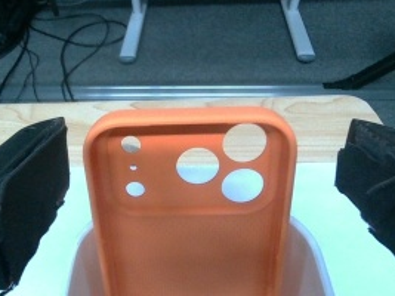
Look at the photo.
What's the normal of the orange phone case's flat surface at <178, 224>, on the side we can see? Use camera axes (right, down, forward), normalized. x=0.06, y=0.41, z=-0.91
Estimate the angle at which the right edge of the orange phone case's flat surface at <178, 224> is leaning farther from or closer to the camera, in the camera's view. 0 deg
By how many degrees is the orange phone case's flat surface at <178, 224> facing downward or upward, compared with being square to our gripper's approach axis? downward by 1 deg
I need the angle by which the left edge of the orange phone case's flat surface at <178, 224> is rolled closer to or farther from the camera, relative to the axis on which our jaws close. farther from the camera by 1 deg
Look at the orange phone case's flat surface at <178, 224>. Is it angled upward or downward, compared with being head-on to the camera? downward
